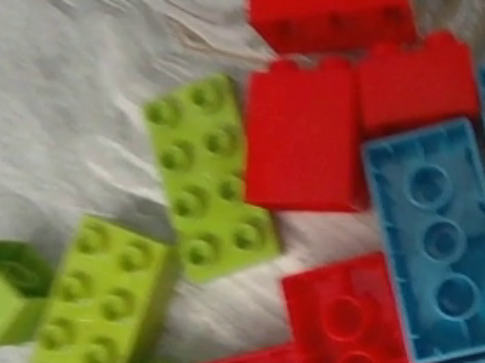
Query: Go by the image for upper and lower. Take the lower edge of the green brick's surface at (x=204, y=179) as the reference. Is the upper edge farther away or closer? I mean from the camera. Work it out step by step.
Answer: Normal (right, down, forward): (-0.34, -0.15, -0.93)
Result: Farther away
